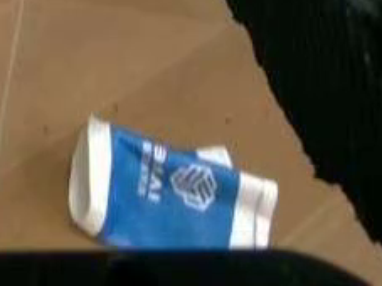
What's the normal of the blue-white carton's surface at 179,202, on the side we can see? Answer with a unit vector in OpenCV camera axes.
(0.13, 0.36, -0.93)
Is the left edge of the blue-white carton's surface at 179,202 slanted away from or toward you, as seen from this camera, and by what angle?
6 deg toward.
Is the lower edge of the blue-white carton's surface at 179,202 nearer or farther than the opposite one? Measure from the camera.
Farther.
